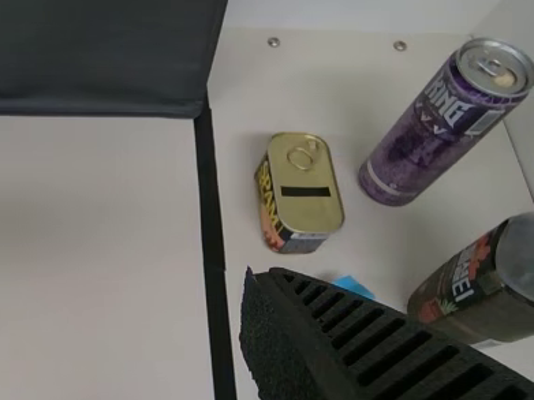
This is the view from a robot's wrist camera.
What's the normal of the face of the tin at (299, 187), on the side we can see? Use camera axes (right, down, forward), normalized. (0.28, -0.51, -0.82)
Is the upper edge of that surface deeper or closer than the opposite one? Deeper
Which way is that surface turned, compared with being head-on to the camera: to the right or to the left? Right
